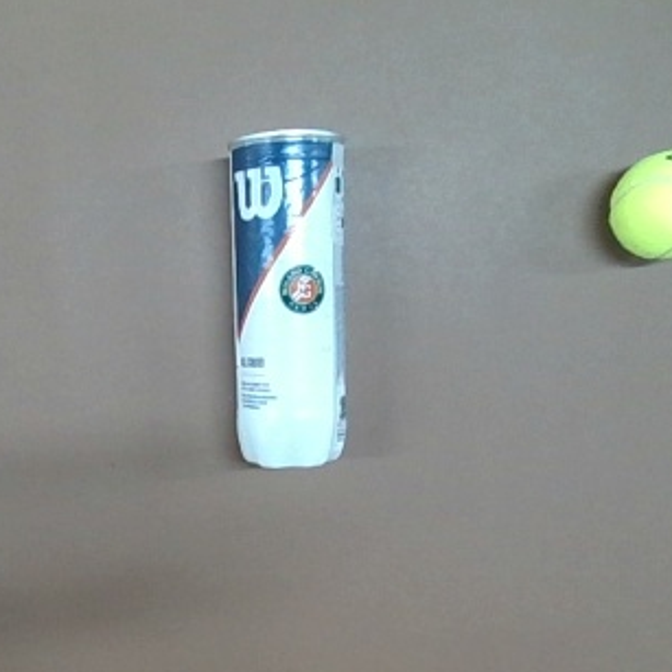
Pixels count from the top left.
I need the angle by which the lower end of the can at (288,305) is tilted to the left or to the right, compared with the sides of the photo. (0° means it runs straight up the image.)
0°
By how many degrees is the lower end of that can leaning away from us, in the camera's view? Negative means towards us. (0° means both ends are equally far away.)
1
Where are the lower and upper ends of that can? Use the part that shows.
(286,467) and (289,130)
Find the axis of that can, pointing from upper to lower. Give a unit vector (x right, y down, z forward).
x=-0.01, y=1.00, z=0.05
